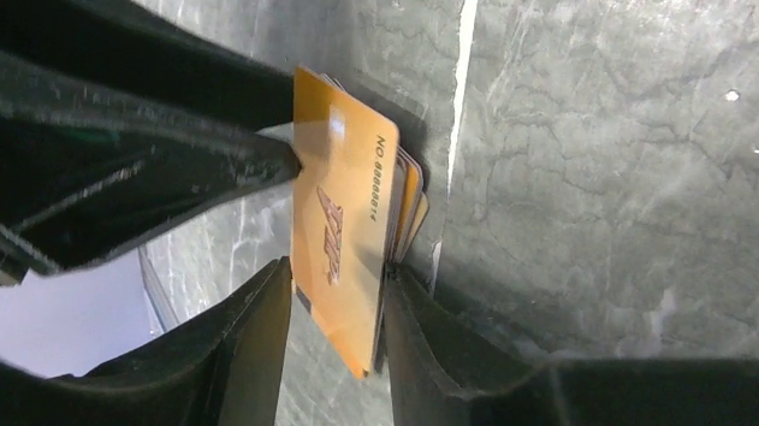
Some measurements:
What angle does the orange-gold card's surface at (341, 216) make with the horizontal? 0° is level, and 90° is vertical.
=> 3°
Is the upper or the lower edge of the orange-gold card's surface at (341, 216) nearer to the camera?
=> upper
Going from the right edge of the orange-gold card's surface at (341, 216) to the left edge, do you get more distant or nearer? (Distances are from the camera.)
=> more distant
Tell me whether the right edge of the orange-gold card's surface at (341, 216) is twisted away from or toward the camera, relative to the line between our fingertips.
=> toward
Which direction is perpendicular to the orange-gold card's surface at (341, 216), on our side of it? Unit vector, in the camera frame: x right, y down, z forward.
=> [-0.80, 0.27, -0.54]
